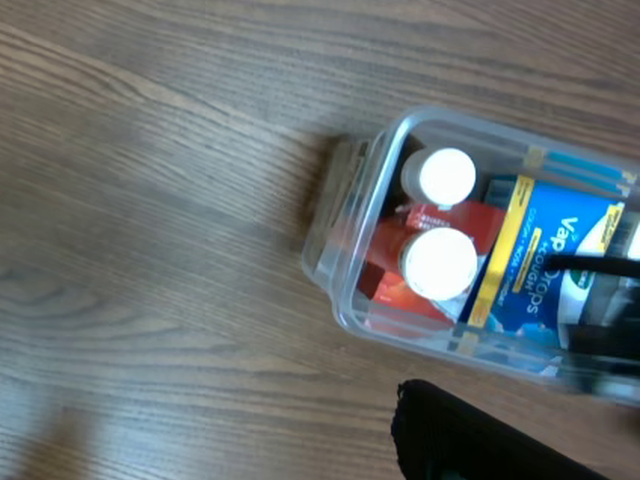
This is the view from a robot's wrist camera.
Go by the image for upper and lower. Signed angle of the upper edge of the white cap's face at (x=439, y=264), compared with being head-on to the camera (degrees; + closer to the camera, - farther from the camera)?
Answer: 5
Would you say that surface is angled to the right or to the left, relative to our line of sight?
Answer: to the right
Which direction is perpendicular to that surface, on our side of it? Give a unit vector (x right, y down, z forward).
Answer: x=0.36, y=0.03, z=-0.93
